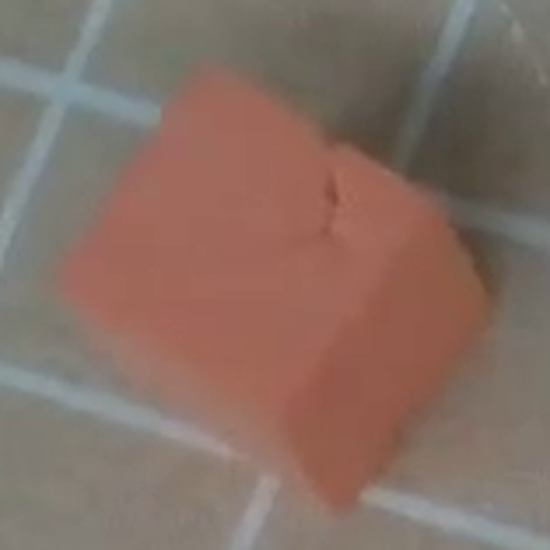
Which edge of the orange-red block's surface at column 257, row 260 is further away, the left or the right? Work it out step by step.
Normal (right, down, forward): [-0.26, -0.34, -0.90]
Result: left
